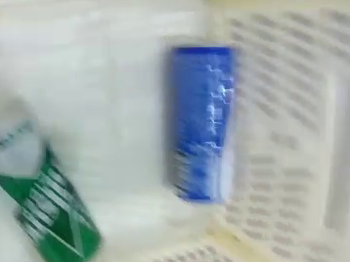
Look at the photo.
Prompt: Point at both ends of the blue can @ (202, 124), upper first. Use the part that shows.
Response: (200, 45) and (199, 202)

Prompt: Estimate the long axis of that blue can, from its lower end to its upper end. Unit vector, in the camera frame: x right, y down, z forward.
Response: [0.00, -0.98, -0.22]

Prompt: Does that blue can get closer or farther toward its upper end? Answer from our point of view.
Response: closer

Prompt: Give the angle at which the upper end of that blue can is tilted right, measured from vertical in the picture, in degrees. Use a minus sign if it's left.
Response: 0

